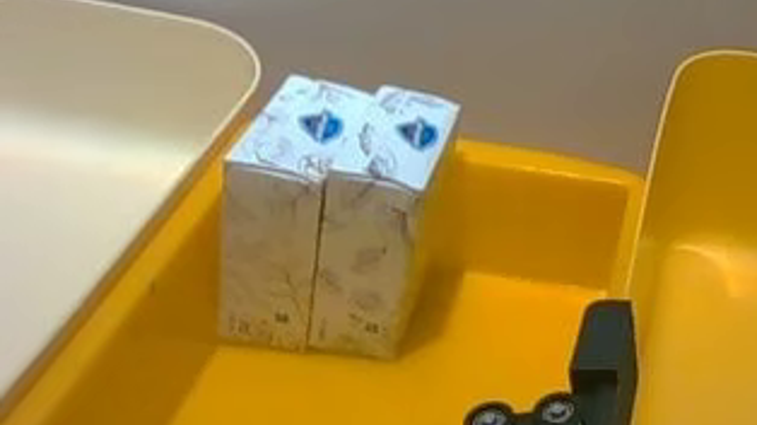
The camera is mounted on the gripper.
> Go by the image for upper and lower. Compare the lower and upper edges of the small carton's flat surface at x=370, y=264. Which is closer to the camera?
upper
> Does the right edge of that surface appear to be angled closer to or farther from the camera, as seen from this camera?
closer
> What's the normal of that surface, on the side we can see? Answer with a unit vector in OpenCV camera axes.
(-0.24, 0.63, -0.74)
